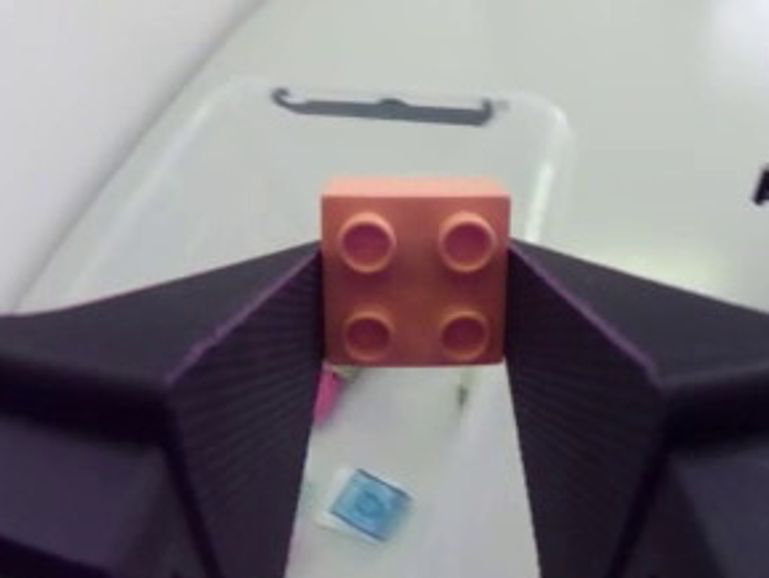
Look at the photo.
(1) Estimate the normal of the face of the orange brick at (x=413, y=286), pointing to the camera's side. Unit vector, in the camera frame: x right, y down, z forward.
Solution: (-0.04, 0.27, -0.96)
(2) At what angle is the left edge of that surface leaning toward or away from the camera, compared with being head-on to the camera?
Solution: 0 degrees
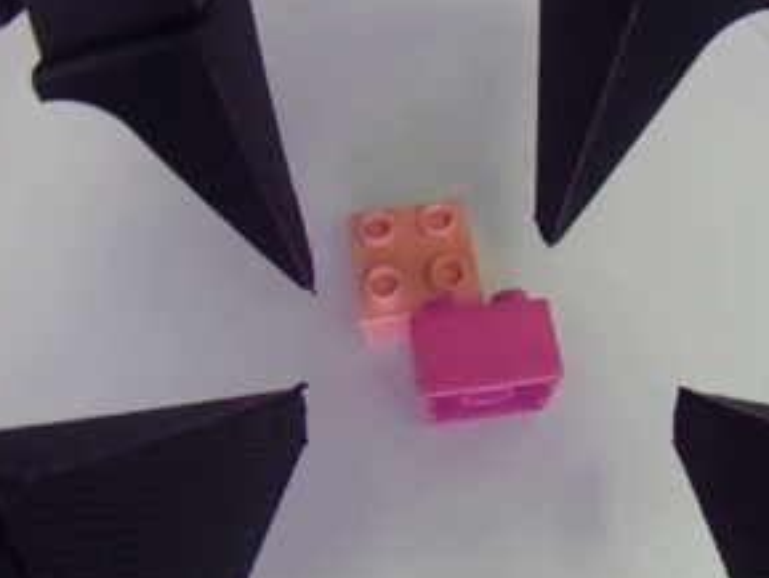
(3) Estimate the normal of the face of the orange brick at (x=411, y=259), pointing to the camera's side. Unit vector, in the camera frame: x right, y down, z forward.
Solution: (-0.11, -0.44, -0.89)
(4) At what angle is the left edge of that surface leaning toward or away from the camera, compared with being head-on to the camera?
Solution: 5 degrees away from the camera
